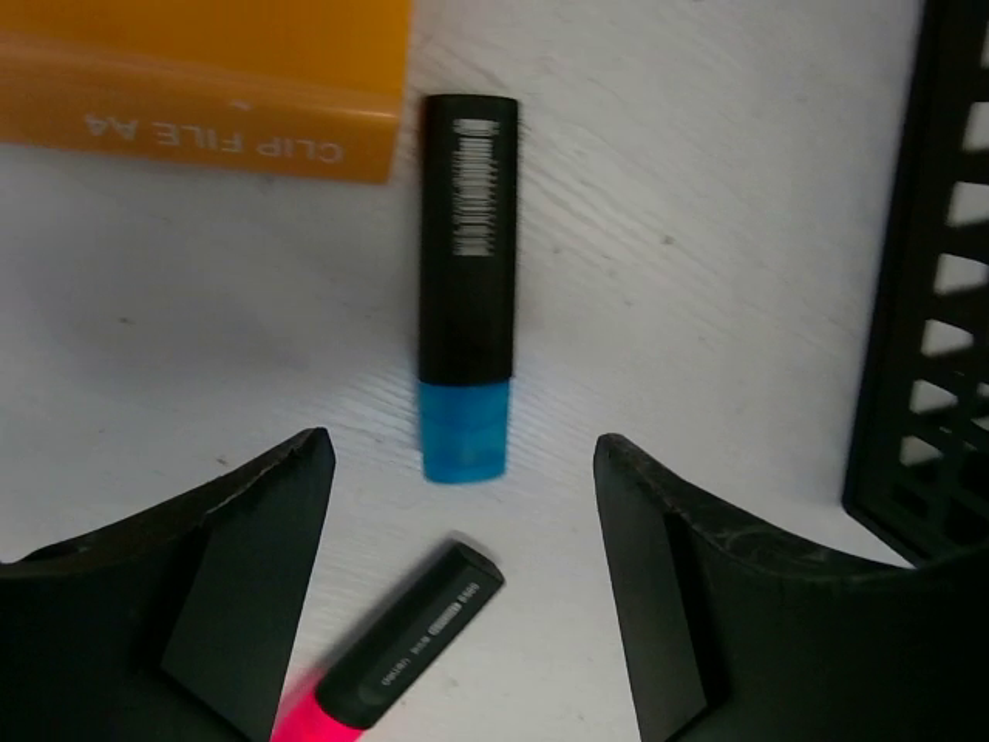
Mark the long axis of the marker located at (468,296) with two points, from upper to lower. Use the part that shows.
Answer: (474,96) and (463,483)
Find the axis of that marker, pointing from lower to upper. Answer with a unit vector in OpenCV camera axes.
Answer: (0.04, -0.94, -0.33)
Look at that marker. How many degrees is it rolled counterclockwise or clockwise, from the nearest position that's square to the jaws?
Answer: 3° clockwise
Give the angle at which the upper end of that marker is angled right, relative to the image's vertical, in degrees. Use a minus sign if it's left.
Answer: 2
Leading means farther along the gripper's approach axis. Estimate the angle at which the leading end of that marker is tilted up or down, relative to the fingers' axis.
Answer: 59° up
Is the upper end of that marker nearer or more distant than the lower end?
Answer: nearer
